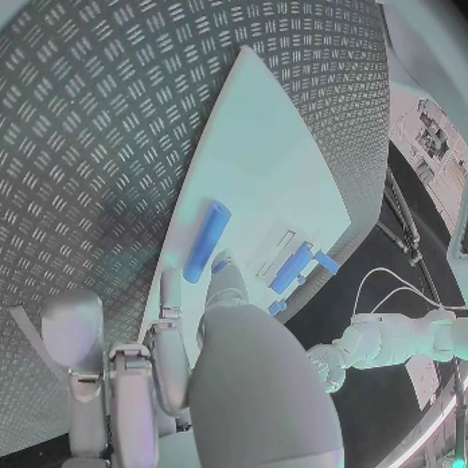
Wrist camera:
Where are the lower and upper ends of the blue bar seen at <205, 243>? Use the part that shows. <188, 280> and <223, 205>
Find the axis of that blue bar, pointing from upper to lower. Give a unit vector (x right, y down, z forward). x=-0.53, y=0.76, z=0.38
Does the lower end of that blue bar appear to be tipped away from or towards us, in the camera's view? Away.
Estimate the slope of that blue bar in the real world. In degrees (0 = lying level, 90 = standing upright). 1 deg.
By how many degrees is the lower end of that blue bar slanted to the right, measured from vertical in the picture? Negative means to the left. -25
